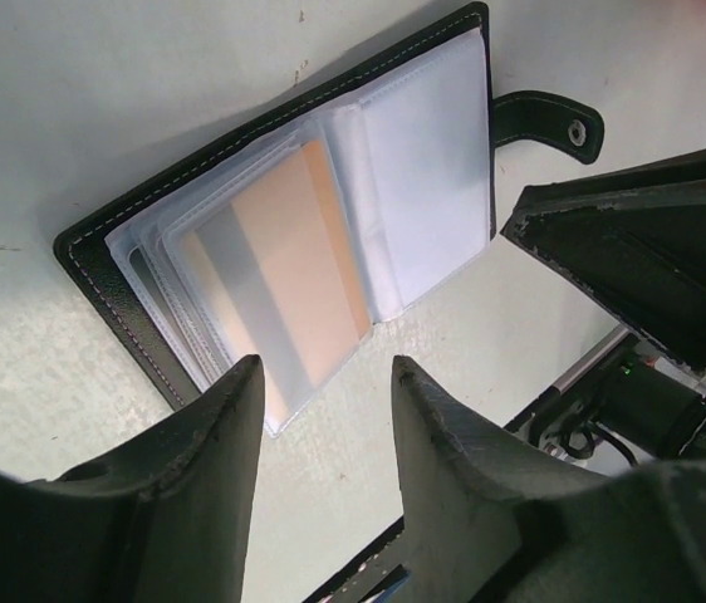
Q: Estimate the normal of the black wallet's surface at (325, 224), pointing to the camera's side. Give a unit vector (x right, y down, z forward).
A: x=0.64, y=0.42, z=-0.64
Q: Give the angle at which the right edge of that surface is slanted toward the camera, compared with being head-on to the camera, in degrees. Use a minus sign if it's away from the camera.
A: -40
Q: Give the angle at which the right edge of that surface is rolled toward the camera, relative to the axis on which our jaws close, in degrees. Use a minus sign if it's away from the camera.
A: -38
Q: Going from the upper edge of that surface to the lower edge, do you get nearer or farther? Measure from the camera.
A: farther
